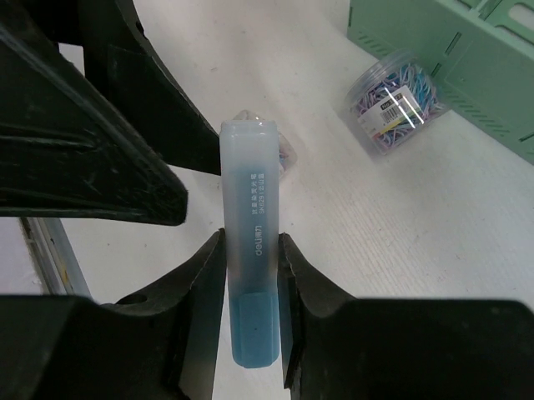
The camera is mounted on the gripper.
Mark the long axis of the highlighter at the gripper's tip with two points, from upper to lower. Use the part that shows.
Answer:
(x=252, y=119) and (x=253, y=368)
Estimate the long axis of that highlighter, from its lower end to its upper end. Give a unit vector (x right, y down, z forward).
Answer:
[0.00, -0.99, -0.13]
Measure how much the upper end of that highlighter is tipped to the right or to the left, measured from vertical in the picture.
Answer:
0 deg
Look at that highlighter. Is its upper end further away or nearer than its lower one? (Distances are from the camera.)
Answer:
Nearer
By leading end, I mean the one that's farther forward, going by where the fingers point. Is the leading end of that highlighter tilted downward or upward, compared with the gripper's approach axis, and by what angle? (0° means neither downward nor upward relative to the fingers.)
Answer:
Upward by 47 deg
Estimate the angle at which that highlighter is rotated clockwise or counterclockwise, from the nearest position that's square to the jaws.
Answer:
0 deg
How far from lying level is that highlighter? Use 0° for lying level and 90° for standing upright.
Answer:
15 deg
